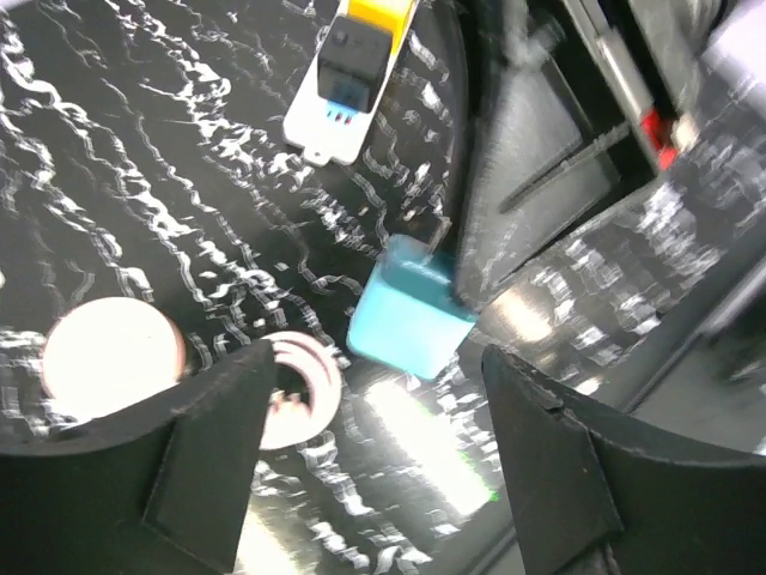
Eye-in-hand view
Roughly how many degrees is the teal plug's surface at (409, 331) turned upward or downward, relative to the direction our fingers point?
up by 20°
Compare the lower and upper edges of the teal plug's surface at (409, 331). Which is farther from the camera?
lower
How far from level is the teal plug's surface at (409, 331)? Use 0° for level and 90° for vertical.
49°
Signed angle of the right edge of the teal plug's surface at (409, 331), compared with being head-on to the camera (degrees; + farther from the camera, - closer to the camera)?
-8
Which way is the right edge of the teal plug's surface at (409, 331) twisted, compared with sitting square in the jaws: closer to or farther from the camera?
closer
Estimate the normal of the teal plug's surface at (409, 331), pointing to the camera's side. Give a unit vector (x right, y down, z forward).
(-0.16, 0.48, -0.86)
